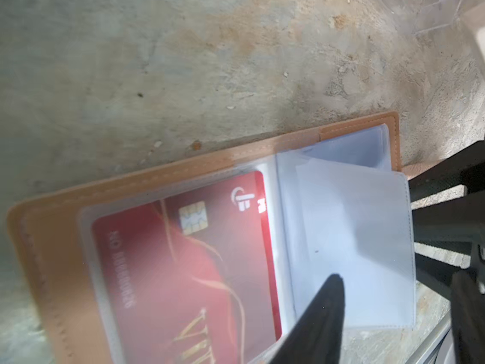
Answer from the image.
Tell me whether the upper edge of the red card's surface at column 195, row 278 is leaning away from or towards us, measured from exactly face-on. towards us
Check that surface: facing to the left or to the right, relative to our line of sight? to the right
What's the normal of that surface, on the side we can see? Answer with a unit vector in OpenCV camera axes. [0.30, 0.30, -0.91]
